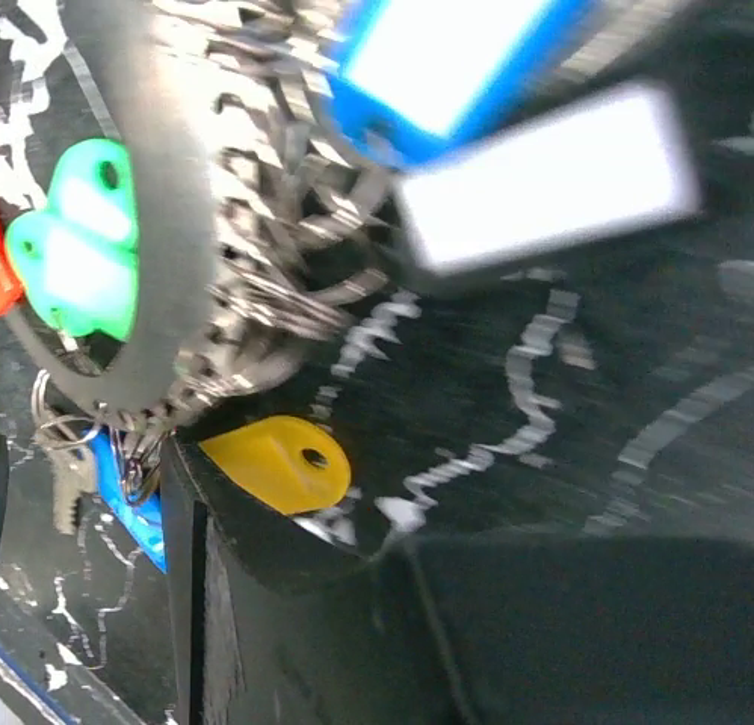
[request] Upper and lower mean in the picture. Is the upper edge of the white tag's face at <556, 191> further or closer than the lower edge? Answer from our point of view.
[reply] closer
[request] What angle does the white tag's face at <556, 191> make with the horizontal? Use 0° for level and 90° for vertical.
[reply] 3°
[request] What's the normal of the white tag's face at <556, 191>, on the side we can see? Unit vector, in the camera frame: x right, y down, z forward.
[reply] (-0.30, 0.47, -0.83)
